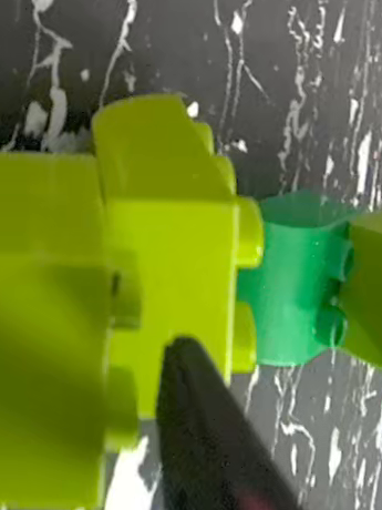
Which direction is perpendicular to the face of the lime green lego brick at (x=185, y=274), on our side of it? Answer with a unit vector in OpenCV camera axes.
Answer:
x=0.18, y=0.38, z=-0.91
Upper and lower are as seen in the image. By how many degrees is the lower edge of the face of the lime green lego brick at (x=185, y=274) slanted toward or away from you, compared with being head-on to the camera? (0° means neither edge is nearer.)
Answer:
24° away
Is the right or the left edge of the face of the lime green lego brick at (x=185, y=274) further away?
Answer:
Right
